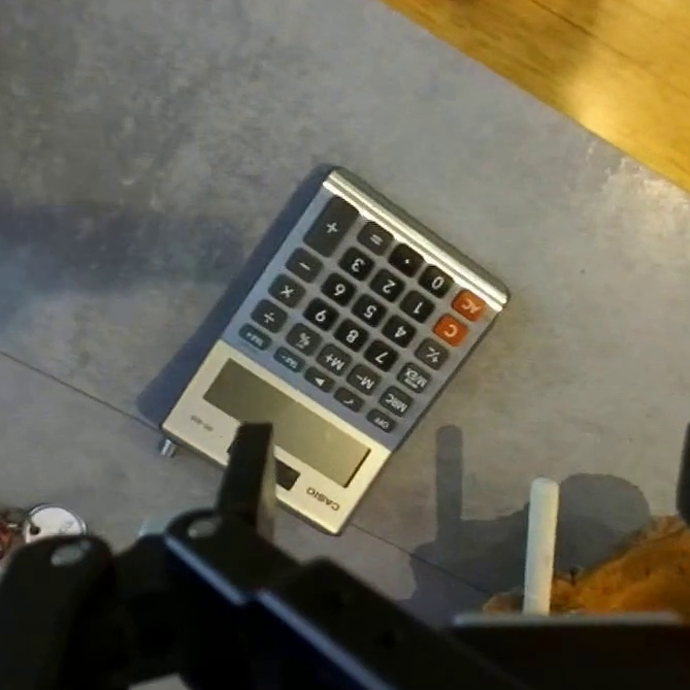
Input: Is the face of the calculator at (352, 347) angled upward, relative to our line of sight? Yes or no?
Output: No
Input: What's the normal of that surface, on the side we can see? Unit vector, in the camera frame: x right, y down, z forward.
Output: x=0.05, y=0.26, z=-0.96
